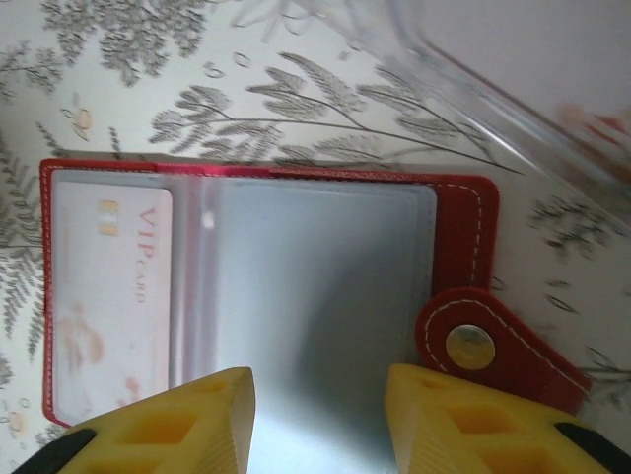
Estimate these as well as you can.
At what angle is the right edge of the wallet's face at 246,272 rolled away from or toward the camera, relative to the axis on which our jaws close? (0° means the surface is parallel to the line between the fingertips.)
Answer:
toward by 23°
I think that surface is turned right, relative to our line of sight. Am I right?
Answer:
no
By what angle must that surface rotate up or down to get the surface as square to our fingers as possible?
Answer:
turn it down by 22°
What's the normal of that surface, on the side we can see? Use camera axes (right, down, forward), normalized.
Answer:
[-0.39, 0.06, -0.92]
